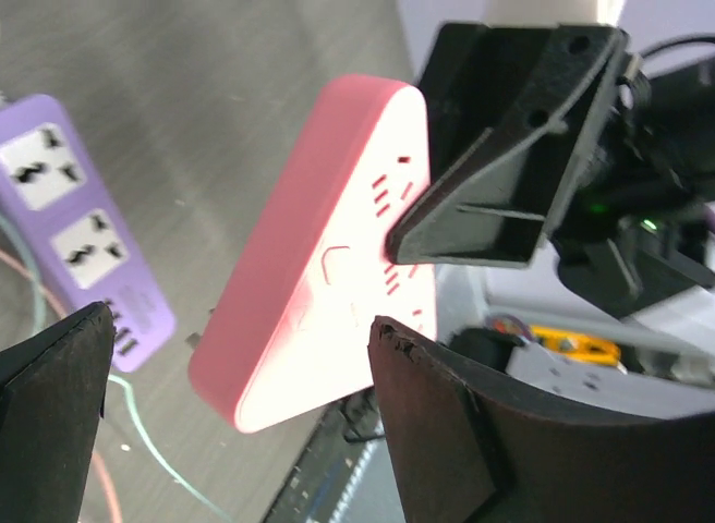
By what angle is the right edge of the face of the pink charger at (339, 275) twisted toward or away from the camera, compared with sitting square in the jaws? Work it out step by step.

Normal (right, down, forward): x=0.75, y=0.35, z=-0.56
Line between the fingertips: x=0.97, y=0.00, z=0.22
Result: 38° away from the camera

